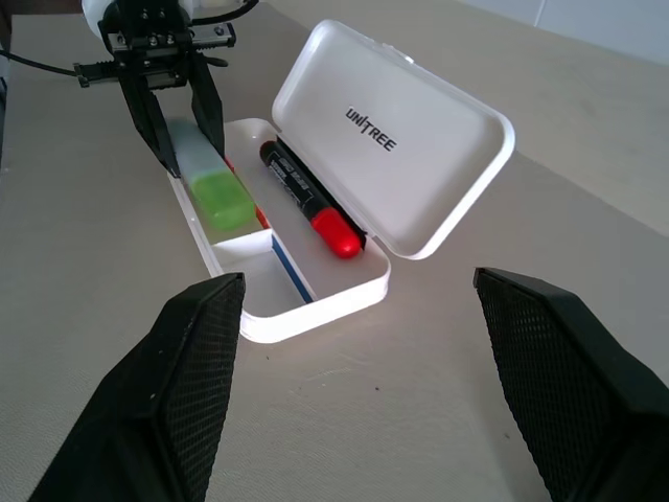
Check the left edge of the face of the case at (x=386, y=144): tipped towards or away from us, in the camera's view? away
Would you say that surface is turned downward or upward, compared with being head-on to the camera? up
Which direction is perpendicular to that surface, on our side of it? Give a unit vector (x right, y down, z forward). x=-0.68, y=-0.12, z=-0.72
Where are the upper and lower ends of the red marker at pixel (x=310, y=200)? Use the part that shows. (x=264, y=143) and (x=355, y=256)
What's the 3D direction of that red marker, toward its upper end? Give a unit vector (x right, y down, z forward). x=-0.50, y=-0.64, z=0.58
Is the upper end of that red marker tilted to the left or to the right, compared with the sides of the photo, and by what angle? left by 39 degrees
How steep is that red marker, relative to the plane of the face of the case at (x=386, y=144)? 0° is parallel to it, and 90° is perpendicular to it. 1 degree
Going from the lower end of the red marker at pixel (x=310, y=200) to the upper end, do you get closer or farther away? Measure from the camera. farther away
